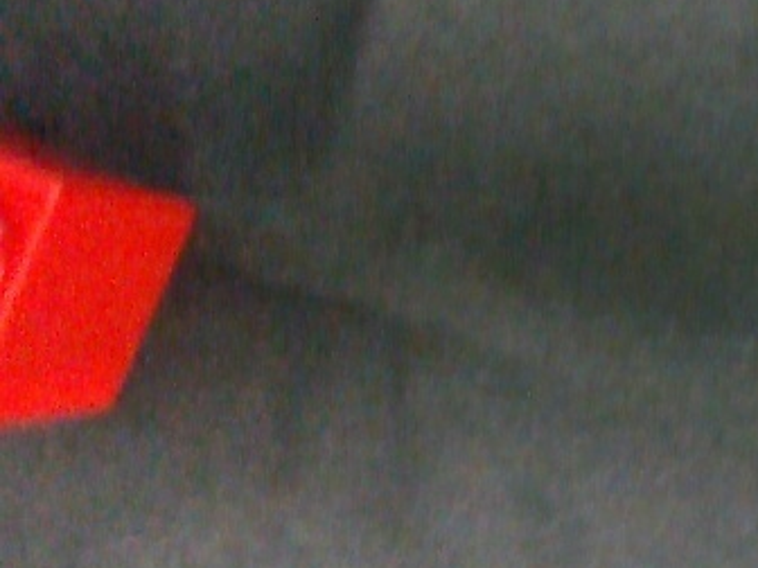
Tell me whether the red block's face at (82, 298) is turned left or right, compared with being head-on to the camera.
Right
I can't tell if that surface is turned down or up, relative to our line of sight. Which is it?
Down
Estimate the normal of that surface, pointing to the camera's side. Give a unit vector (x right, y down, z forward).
x=0.88, y=0.39, z=-0.27
